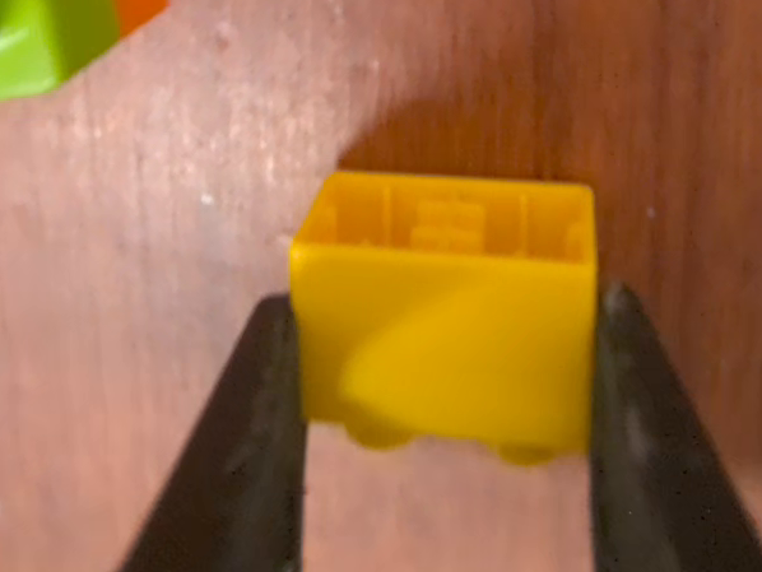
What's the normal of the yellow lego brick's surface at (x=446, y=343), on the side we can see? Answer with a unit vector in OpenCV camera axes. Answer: (-0.17, 0.62, -0.77)
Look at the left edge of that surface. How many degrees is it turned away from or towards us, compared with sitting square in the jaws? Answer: Away from us by 5°.
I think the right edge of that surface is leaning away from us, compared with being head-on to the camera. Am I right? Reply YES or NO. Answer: NO
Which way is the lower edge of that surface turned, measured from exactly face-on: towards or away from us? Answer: Away from us.
